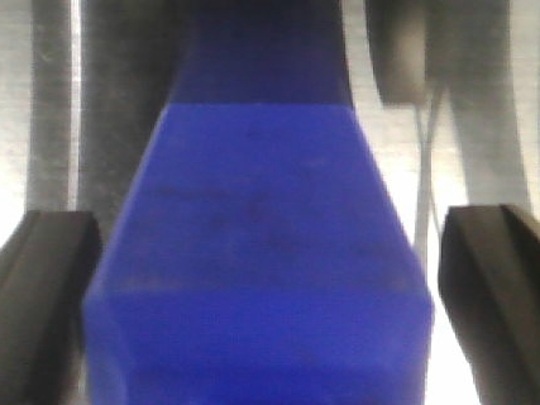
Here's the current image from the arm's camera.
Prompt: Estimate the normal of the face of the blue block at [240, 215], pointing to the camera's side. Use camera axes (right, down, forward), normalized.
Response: [-0.01, -0.84, -0.54]

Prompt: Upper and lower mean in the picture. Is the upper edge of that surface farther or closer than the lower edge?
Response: farther

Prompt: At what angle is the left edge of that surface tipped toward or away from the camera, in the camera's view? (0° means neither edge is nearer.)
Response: away by 3°

